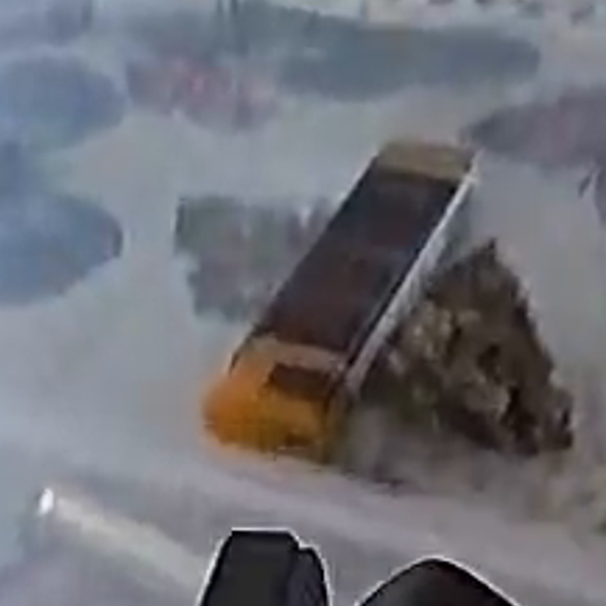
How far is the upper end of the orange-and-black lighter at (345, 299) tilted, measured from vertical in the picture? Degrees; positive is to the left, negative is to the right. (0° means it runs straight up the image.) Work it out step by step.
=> Ends: upper (447, 140); lower (243, 459)
Result: -33
